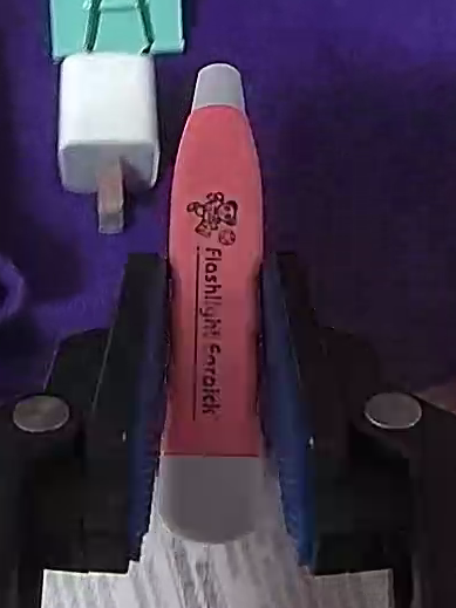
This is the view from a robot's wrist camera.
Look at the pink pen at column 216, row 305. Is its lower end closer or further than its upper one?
closer
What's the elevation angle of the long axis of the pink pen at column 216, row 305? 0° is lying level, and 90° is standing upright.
4°
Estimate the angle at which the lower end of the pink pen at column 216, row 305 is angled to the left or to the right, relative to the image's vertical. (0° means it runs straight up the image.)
to the left by 1°
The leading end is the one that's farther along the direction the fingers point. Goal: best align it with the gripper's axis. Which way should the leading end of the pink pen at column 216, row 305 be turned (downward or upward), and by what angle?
turn it downward by 44°
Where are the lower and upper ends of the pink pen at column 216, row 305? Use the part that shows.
column 213, row 542 and column 219, row 64
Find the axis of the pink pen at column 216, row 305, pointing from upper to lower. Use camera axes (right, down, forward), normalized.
(-0.01, 0.97, -0.24)
